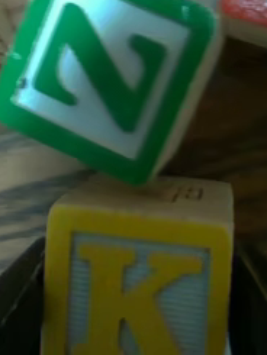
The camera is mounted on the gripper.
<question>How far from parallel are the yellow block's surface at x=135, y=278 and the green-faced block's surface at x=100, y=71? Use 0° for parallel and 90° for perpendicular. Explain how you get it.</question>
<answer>Normal (right, down, forward): (-0.17, 0.21, -0.96)
Other normal: (-0.21, 0.19, -0.96)
Result: 2 degrees</answer>
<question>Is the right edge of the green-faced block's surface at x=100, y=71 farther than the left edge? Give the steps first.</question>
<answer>Normal (right, down, forward): (-0.21, 0.19, -0.96)
Result: no</answer>
